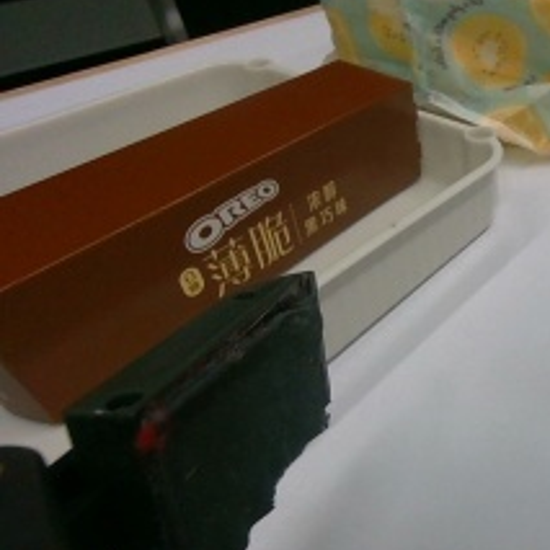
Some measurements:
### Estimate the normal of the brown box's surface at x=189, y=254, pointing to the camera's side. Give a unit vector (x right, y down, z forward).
(0.62, 0.35, -0.70)

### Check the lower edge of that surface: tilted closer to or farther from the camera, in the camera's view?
farther

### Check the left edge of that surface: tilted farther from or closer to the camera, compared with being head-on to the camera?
closer

